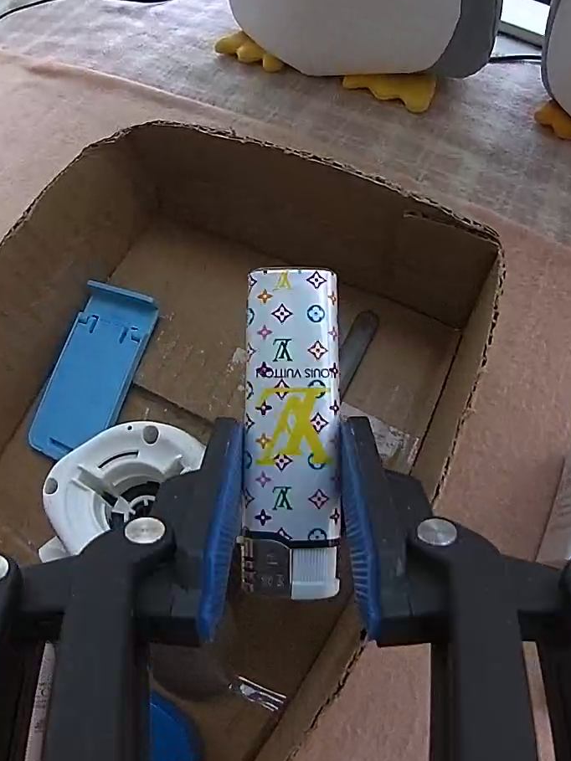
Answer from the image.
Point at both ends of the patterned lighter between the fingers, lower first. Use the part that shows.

(284, 599) and (297, 268)

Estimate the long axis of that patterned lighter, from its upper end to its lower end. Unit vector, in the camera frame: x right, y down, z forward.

[-0.04, 0.97, -0.25]

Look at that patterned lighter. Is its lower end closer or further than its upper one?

Closer.

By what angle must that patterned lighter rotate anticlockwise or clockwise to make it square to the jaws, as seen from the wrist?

Turn it anticlockwise by 3 degrees.

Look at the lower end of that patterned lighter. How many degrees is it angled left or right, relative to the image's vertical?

Left by 2 degrees.

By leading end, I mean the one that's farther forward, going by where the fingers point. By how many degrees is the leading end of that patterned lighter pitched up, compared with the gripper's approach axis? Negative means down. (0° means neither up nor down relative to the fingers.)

52

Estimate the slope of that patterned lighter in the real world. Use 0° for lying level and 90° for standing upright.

6 degrees.

